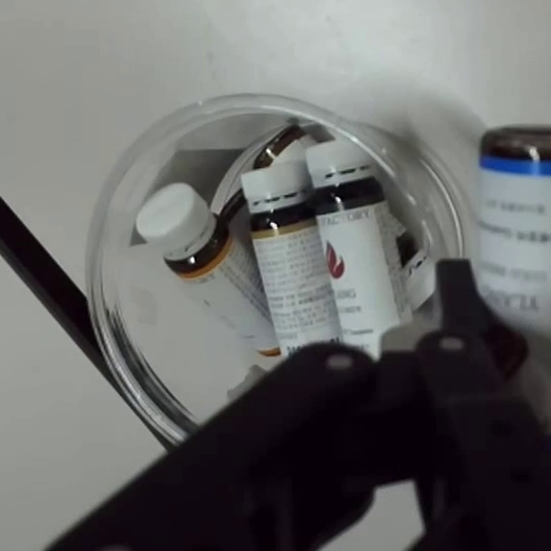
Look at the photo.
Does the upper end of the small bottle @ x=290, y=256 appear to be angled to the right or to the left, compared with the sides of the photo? left
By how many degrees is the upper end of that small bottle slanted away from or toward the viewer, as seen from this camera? toward by 4 degrees
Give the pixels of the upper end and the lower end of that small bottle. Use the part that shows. x=271, y=165 and x=310, y=347
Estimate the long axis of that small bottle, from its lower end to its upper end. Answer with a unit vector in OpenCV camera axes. [-0.21, -0.97, -0.09]
